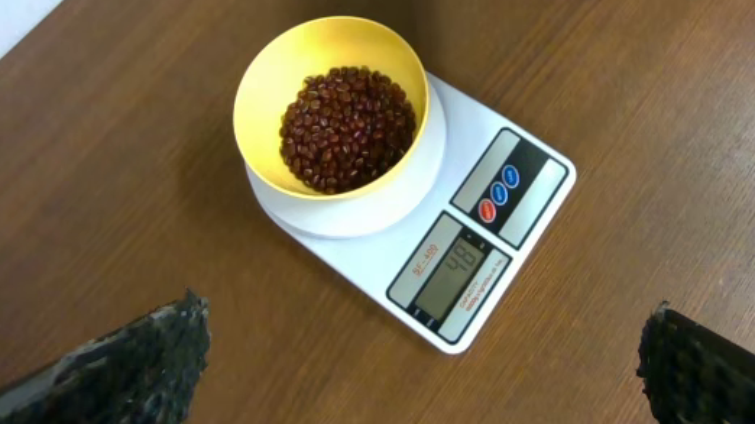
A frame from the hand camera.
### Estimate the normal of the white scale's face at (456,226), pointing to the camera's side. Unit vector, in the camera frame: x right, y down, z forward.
[-0.12, -0.17, -0.98]

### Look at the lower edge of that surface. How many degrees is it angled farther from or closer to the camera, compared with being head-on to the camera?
Closer by 8 degrees.

